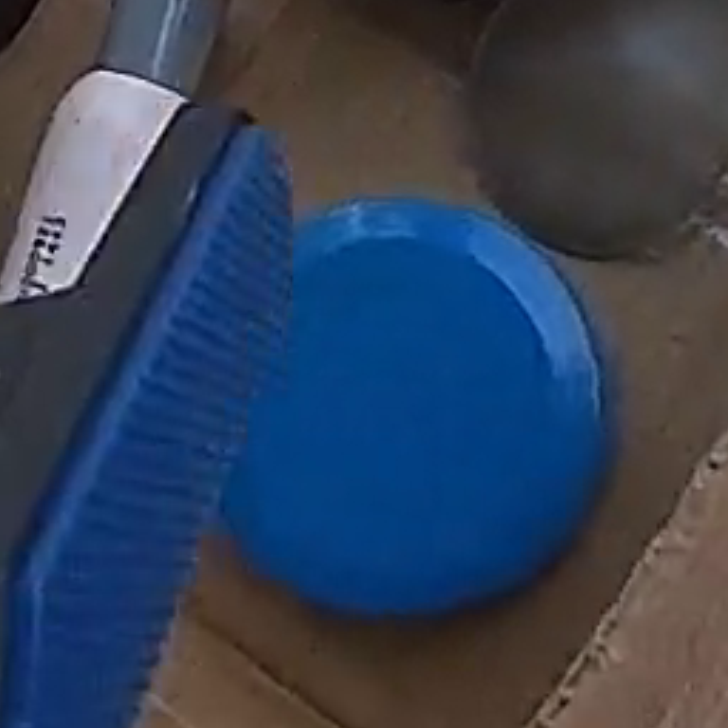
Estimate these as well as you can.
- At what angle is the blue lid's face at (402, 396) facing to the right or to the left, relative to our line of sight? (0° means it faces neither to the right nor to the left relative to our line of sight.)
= To the left by 17°
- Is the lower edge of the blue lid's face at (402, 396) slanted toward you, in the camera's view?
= Yes
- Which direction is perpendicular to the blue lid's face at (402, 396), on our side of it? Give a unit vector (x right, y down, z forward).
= (-0.30, -0.17, -0.94)
